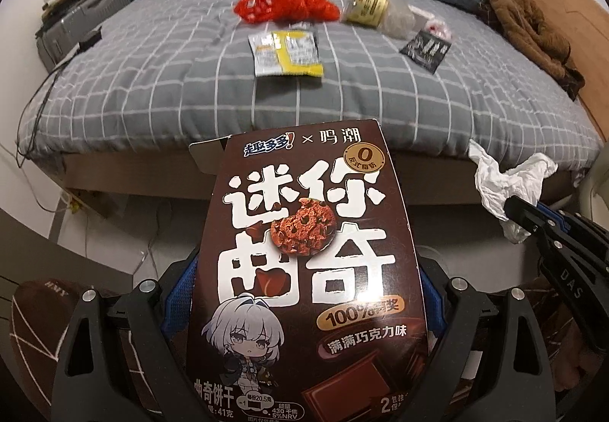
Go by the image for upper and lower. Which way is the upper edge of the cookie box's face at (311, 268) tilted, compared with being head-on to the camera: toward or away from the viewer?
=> Away from the viewer
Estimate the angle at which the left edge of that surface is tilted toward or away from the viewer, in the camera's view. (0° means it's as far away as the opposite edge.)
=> 5 deg away from the viewer
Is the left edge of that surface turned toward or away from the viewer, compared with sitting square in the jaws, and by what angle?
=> 8 deg away from the viewer
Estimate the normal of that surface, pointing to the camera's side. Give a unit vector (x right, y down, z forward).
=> [-0.11, -0.50, -0.86]
